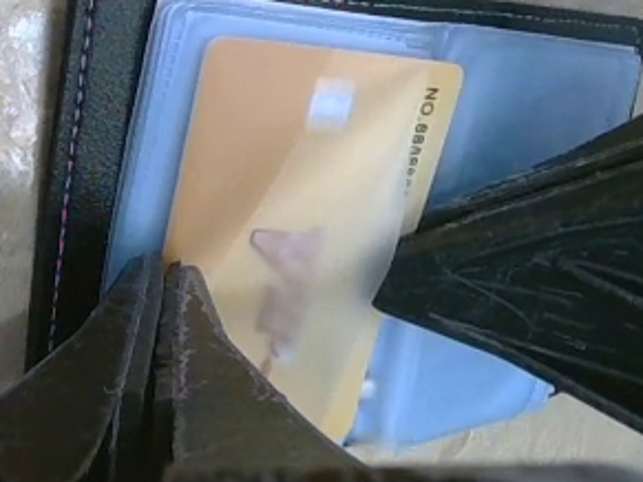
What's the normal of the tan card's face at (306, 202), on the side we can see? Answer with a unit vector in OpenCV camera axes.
[0.50, 0.39, -0.78]
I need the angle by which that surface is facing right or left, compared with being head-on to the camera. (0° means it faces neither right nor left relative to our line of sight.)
31° right
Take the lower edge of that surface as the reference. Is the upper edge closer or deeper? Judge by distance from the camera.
closer
